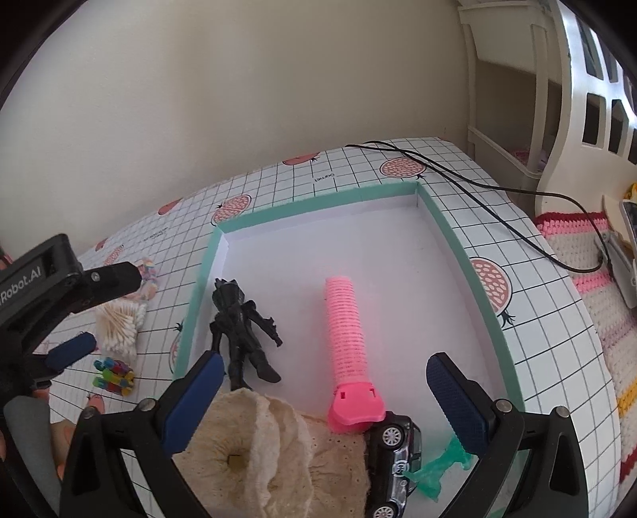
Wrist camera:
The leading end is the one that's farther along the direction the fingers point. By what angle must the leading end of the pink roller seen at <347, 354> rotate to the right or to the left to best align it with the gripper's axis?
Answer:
Turn it right by 5 deg
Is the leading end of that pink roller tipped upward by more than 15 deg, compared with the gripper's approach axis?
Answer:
Yes
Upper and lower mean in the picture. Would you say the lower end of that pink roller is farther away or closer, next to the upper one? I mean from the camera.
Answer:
Closer
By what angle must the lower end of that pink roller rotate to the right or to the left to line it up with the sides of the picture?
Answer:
Turn it left by 8 deg
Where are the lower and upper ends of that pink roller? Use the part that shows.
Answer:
<358, 431> and <336, 276>
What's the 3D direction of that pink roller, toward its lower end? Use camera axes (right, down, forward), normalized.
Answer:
[0.06, 0.66, -0.75]
